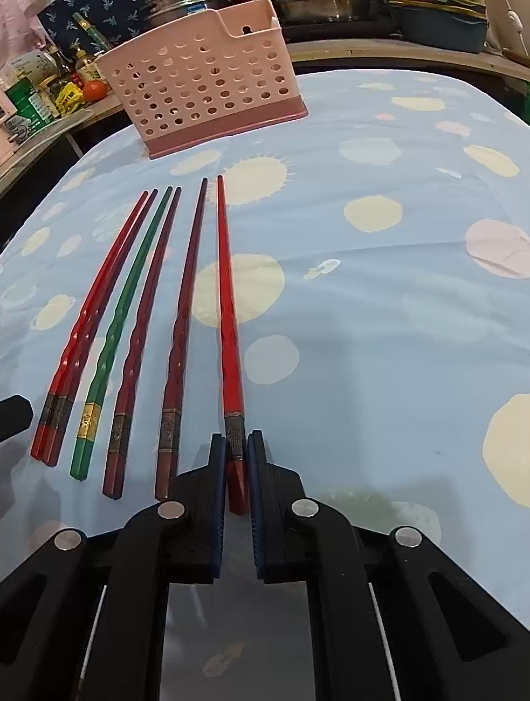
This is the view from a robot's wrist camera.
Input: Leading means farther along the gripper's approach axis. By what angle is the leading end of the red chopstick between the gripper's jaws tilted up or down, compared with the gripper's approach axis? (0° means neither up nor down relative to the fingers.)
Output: up by 43 degrees
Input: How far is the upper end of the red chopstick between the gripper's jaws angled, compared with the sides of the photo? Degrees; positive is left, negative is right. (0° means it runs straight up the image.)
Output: 3
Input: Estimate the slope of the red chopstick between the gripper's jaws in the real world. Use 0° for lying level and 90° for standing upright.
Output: 0 degrees
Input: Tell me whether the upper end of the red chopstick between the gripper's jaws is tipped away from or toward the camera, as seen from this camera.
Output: away from the camera
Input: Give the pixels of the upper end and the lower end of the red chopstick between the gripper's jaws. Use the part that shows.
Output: (219, 174) and (240, 514)
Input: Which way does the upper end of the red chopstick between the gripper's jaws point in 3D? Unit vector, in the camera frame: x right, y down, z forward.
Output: x=-0.11, y=-0.83, z=0.55
